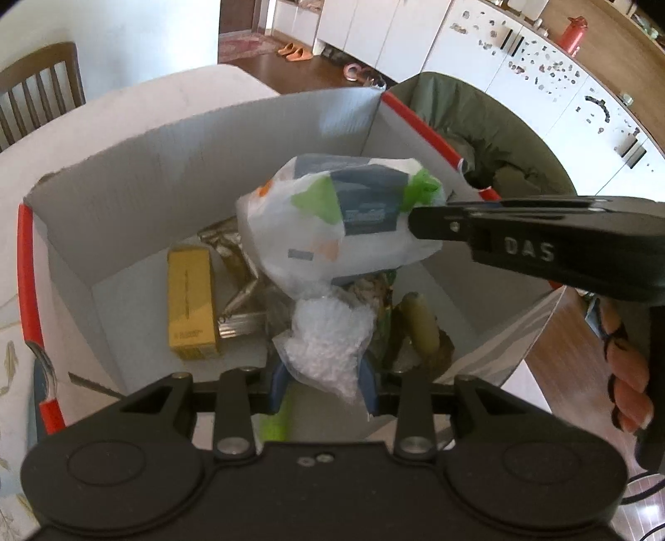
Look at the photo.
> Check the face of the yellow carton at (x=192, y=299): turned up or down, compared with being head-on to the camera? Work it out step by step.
Normal (right, down, forward): (0.19, -0.48, -0.86)
Result: Up
